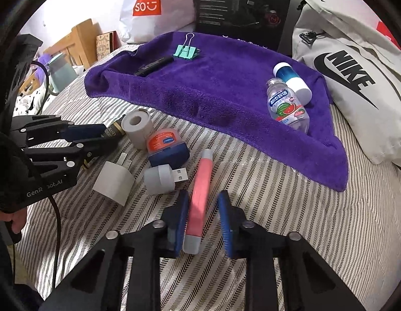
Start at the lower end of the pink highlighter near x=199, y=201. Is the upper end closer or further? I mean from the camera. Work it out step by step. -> Ends: upper x=208, y=148; lower x=190, y=254
Axis, lower to upper (right, down, forward): x=0.16, y=-0.84, z=0.52
Result: further
